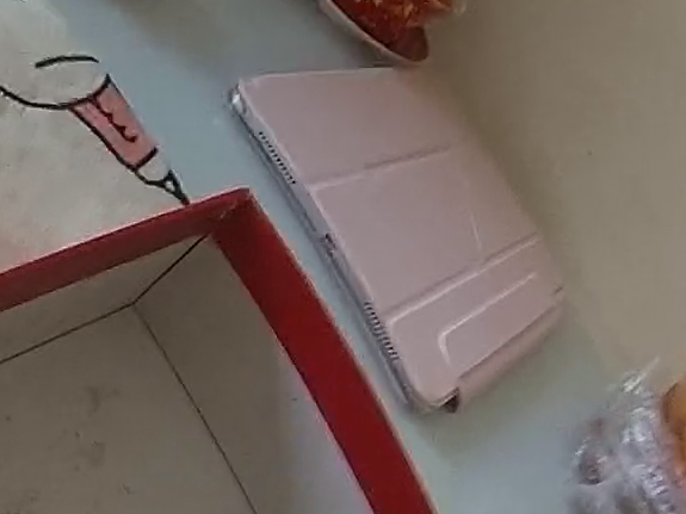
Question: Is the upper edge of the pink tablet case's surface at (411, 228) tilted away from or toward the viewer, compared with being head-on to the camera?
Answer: away

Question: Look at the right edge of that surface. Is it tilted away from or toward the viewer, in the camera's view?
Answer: away

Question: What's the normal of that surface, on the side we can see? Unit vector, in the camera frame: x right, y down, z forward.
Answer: x=0.68, y=-0.50, z=-0.53

